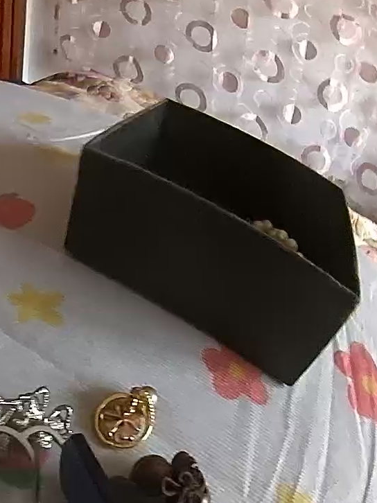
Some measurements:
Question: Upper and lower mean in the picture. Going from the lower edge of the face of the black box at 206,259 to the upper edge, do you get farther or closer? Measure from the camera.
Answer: closer

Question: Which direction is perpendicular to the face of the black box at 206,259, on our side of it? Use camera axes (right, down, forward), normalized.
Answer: x=-0.28, y=0.45, z=-0.84

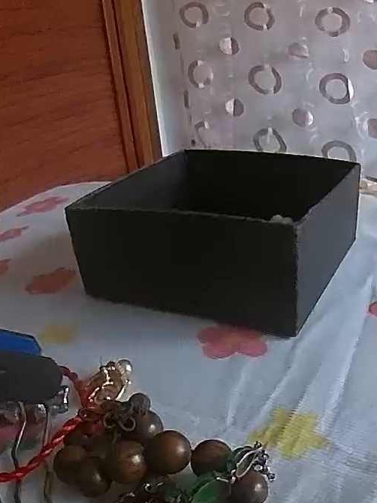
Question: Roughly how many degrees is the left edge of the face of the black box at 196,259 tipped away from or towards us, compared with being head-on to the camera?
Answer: away by 32°

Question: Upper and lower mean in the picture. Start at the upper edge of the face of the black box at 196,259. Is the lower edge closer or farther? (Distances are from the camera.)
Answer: farther

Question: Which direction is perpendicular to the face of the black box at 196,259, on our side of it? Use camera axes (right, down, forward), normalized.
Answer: x=-0.49, y=0.42, z=-0.76

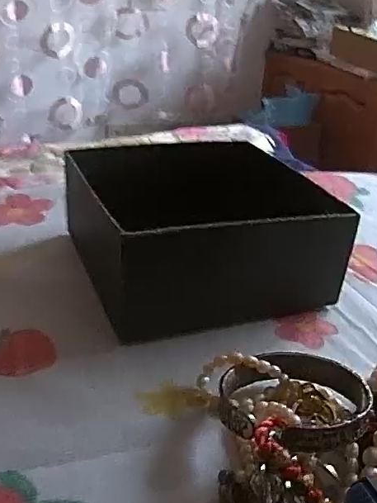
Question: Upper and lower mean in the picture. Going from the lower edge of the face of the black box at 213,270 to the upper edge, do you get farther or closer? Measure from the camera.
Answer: closer

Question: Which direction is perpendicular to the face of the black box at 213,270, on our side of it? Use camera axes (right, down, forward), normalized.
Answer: x=0.39, y=0.46, z=-0.80

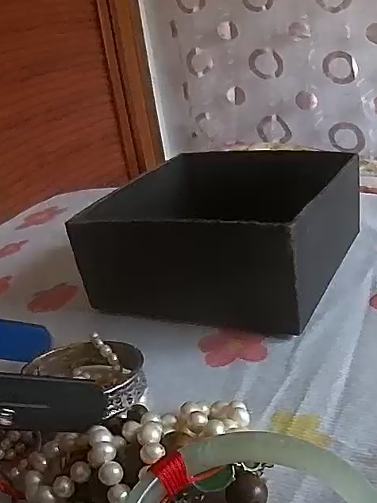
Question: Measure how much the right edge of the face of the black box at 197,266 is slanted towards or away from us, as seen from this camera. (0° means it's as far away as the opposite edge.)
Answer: towards by 31°

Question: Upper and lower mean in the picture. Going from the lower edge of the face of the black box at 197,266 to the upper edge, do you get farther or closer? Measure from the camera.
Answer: closer

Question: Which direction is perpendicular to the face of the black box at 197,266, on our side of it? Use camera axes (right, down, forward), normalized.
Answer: x=-0.47, y=0.45, z=-0.76

